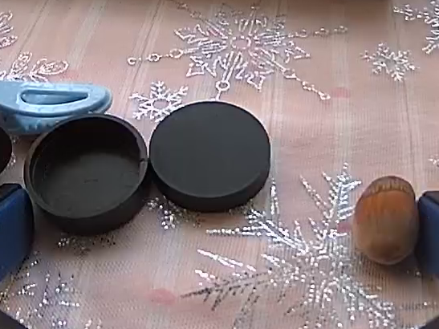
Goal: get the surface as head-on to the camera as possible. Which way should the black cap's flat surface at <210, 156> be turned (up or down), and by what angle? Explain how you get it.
Normal (right, down, forward): (0.01, -0.57, -0.82)
Result: Turn it down by 36°
